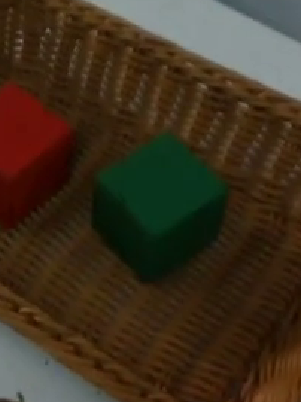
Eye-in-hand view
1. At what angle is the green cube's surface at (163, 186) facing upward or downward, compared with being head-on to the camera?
36 degrees up
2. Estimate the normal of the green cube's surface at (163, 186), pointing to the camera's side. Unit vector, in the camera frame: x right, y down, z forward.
[0.10, -0.57, -0.82]
